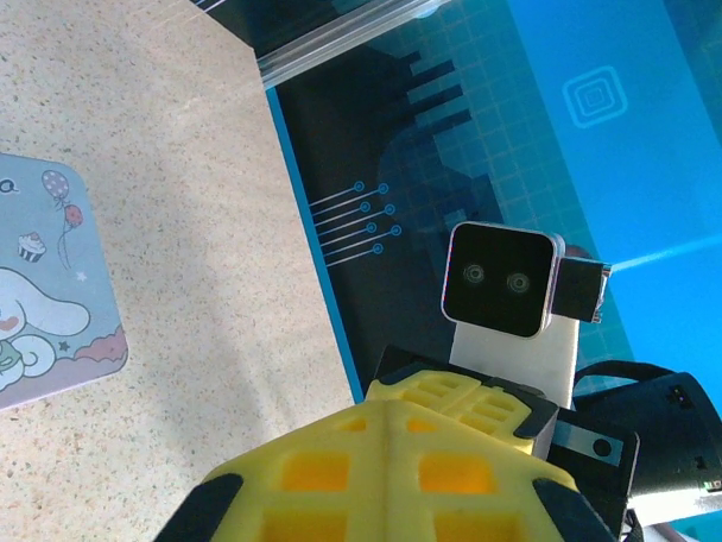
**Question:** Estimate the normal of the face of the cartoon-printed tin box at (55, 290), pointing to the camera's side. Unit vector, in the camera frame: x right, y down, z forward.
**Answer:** x=0.90, y=-0.28, z=-0.34

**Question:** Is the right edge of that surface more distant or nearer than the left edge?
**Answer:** more distant

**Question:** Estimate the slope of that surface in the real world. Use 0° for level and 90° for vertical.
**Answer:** 1°

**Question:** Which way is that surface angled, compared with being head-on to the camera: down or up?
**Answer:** up

